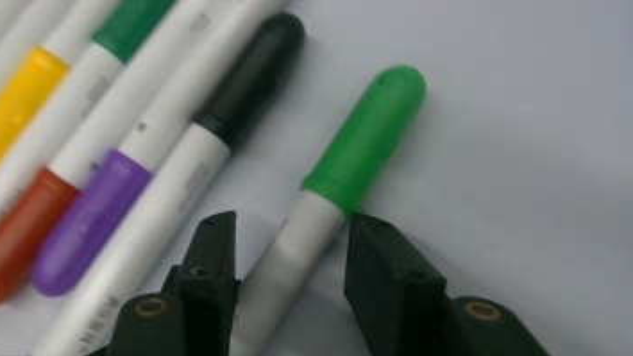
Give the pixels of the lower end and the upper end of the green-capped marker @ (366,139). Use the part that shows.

(325,203) and (412,67)

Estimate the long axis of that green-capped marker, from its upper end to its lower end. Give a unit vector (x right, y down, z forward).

[-0.52, 0.82, -0.23]

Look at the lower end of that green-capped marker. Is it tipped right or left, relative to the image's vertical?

Left.

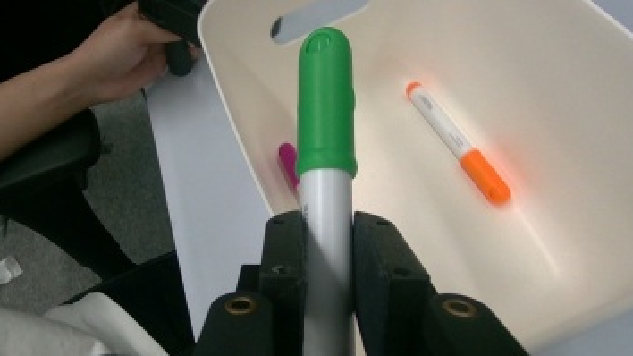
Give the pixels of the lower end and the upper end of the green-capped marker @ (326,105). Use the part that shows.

(327,176) and (325,27)

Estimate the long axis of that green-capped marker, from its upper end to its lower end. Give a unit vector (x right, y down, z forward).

[0.01, 0.94, -0.33]

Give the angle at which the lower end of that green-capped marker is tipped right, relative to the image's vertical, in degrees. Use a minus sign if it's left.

1

